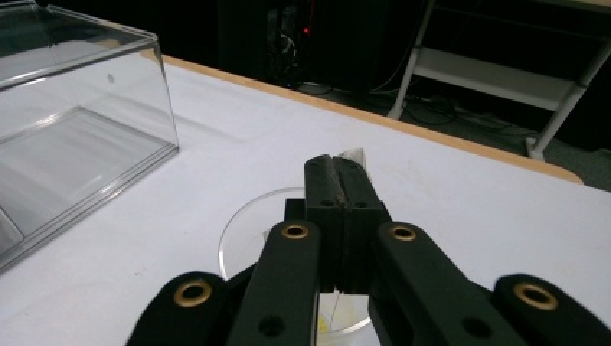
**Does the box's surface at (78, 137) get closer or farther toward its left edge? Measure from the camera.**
closer

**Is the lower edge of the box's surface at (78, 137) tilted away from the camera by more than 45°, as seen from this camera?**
no

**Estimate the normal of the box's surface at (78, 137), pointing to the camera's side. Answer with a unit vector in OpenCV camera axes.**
(0.89, 0.38, -0.27)

